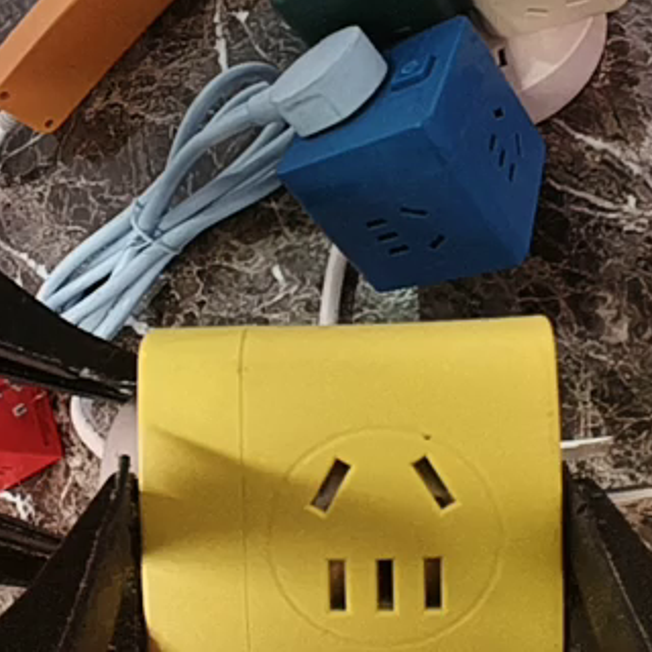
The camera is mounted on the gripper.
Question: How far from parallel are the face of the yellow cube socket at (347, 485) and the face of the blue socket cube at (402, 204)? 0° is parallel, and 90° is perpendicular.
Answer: 59 deg

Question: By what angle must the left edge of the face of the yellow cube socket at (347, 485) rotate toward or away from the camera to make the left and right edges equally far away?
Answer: turn it 6 deg toward the camera

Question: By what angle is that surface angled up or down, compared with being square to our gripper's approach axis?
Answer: 43 deg up

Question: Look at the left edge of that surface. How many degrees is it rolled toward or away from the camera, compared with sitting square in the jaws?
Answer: 3 deg away

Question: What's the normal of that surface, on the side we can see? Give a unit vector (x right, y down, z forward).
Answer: [-0.12, -0.08, -0.99]

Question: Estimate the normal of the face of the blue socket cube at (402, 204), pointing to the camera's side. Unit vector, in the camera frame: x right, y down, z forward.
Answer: [-0.31, 0.78, -0.54]

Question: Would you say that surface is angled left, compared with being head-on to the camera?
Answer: yes

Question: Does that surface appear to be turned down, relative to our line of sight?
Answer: yes

